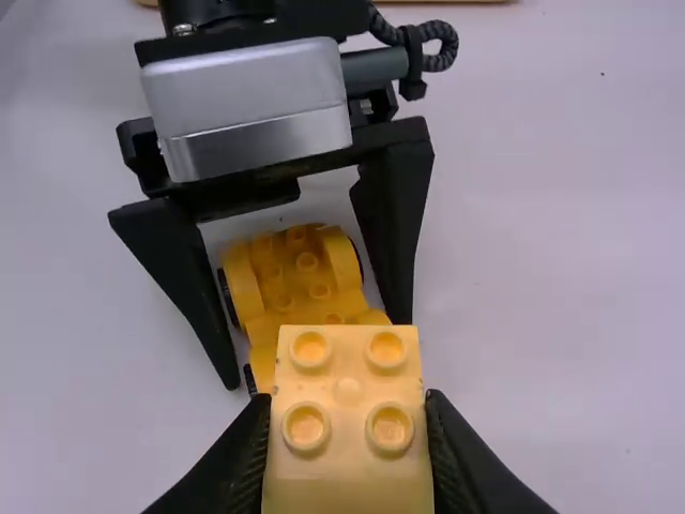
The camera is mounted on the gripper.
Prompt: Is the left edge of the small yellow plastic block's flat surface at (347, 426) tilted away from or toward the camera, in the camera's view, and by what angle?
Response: toward by 2 degrees

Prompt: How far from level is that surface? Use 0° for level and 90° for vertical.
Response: 3 degrees

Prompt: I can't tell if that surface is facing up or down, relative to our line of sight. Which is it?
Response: up

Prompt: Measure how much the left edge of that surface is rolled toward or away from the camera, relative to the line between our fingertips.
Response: toward by 2 degrees

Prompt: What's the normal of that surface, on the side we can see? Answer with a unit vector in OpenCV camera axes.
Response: x=0.03, y=-0.63, z=-0.78

